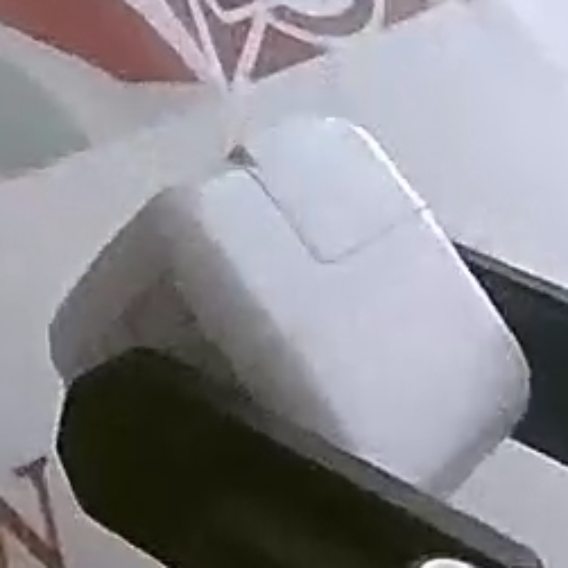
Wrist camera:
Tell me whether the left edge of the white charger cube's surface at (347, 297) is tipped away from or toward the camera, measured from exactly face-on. Toward
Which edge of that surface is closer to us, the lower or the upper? Lower
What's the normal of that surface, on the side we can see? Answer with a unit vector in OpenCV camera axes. x=0.61, y=-0.47, z=-0.64
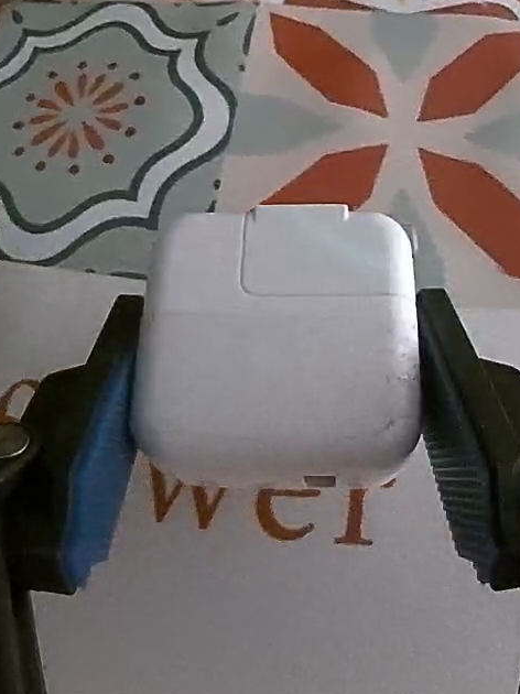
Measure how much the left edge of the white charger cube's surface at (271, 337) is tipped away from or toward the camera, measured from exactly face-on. Away by 5 deg
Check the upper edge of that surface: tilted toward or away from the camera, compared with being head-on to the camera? Away
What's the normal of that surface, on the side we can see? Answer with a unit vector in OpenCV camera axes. x=-0.09, y=-0.32, z=-0.94
